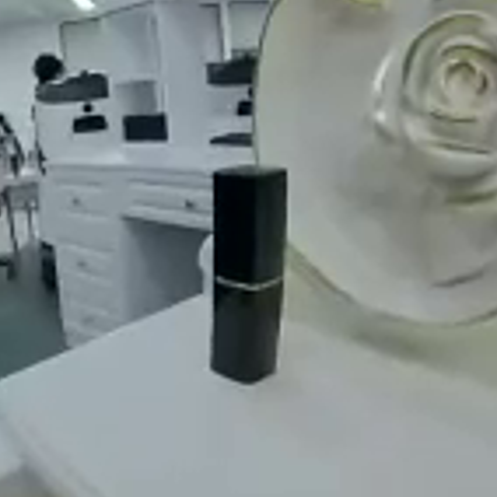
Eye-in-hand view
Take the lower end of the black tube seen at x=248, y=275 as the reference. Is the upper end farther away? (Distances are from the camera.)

Nope.

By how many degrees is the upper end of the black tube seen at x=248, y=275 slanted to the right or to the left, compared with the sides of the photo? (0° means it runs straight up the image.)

4 degrees right.

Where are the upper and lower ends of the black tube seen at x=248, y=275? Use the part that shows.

x=252, y=166 and x=239, y=383

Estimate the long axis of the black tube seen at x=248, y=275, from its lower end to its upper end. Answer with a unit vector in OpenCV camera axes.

(0.04, -0.96, -0.26)

